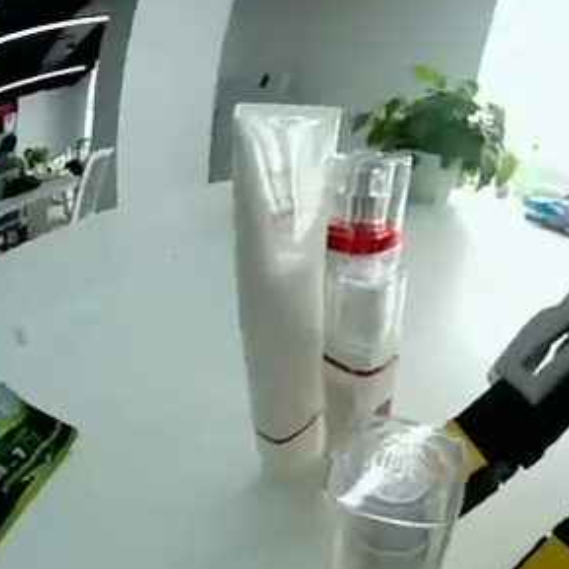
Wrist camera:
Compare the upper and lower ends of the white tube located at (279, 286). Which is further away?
Lower.
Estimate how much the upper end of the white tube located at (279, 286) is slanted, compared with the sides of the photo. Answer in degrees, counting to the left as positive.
0
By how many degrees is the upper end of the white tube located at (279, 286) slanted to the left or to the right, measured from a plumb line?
1 degree left.
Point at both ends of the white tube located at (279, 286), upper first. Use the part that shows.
(291, 103) and (292, 471)
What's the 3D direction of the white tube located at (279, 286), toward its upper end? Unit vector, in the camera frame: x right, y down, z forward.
(-0.03, -0.95, -0.30)
